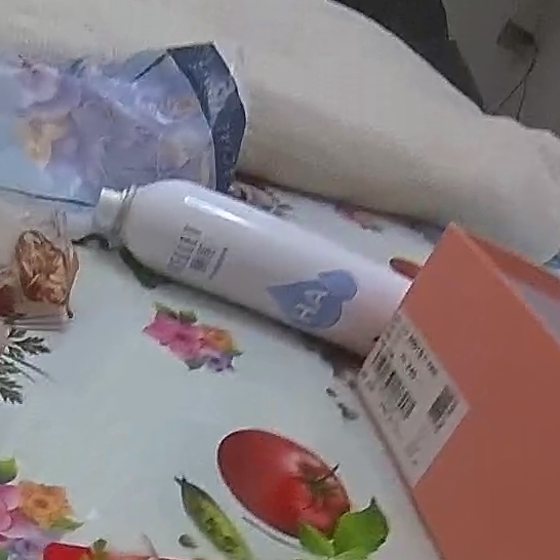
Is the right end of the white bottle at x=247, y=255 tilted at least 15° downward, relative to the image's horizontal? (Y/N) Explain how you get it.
Ends: right x=392, y=322; left x=99, y=198
Result: Y
